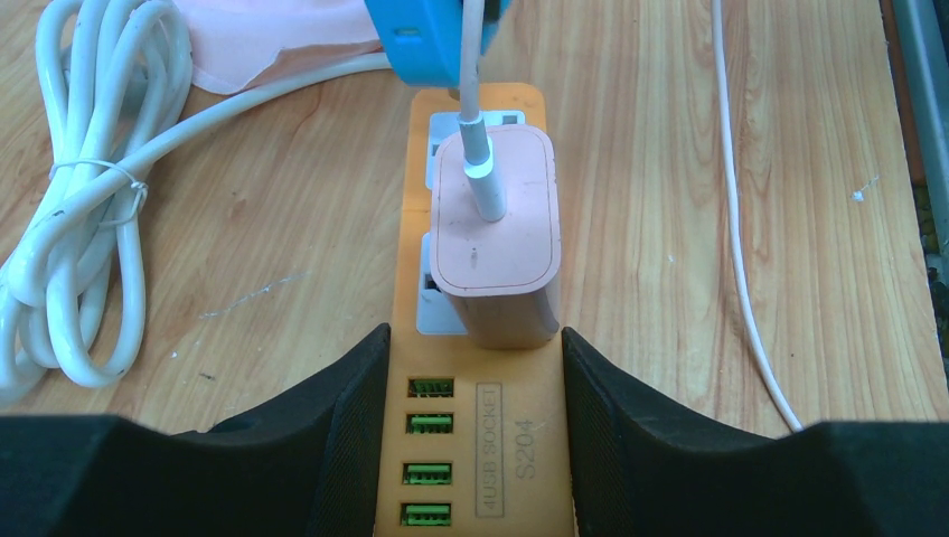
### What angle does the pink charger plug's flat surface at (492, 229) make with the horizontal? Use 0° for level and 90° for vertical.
5 degrees

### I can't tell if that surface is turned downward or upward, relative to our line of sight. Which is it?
Up

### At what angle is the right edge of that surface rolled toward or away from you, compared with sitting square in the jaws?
Toward by 8 degrees

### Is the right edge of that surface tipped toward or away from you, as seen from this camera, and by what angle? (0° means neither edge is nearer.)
Toward by 7 degrees

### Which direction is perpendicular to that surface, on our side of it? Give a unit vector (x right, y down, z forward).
[-0.15, -0.37, -0.92]

